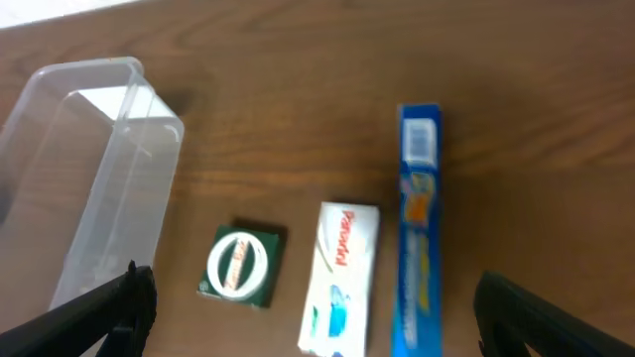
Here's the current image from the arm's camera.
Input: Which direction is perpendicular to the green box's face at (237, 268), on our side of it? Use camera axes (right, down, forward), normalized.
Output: x=-0.18, y=-0.38, z=-0.91
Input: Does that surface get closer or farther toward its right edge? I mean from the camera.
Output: Closer.
